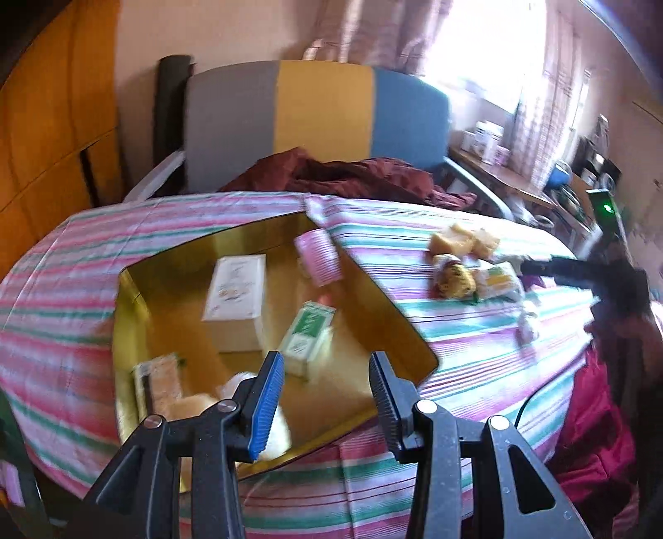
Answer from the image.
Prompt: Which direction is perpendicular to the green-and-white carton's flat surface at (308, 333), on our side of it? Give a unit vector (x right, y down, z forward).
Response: [0.10, -0.80, -0.60]

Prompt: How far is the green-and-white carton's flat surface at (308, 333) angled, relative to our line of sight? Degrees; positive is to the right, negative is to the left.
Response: 3

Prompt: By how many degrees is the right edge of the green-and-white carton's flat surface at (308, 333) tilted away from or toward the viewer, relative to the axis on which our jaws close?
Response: 4 degrees away

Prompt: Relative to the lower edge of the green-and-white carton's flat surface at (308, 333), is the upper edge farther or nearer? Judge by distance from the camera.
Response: farther

